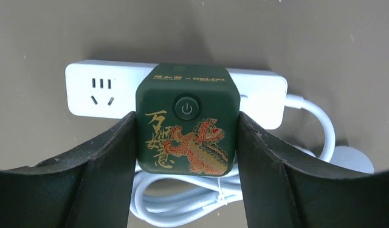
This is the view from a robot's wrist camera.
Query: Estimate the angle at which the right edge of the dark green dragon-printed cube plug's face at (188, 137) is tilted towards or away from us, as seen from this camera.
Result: 0 degrees.
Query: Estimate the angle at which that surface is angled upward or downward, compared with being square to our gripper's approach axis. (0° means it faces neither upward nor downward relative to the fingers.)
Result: Up by 35 degrees.
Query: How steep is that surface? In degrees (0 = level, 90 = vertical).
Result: 4 degrees.
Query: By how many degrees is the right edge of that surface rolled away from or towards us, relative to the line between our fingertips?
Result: Away by 1 degree.
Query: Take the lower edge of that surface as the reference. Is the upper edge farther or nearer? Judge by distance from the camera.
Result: Nearer.
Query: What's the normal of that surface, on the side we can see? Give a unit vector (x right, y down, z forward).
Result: x=0.03, y=0.38, z=-0.92
